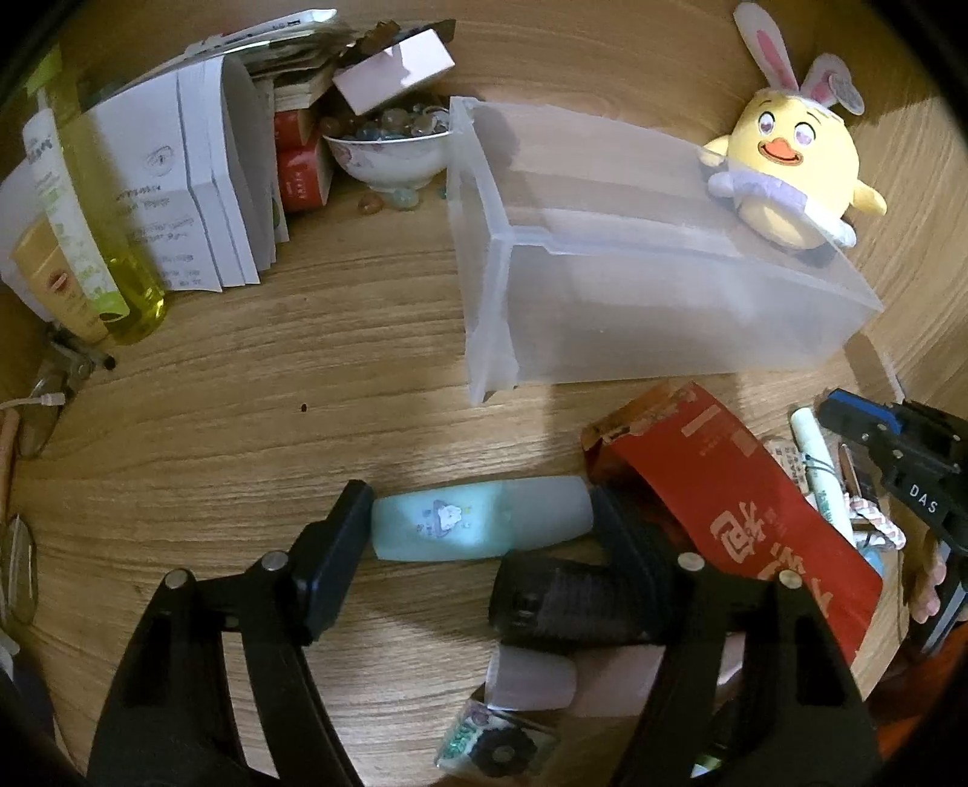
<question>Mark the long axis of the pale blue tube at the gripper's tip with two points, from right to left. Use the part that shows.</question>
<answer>592,506 and 368,529</answer>
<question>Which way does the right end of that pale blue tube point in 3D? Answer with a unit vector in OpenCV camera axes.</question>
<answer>x=0.99, y=-0.09, z=0.05</answer>
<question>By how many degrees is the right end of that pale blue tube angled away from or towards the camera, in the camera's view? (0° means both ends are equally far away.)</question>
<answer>away from the camera by 1 deg</answer>
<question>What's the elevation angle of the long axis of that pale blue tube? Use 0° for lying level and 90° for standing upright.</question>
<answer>5 deg</answer>
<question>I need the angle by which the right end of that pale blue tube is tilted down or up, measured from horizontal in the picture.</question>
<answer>up by 6 deg</answer>
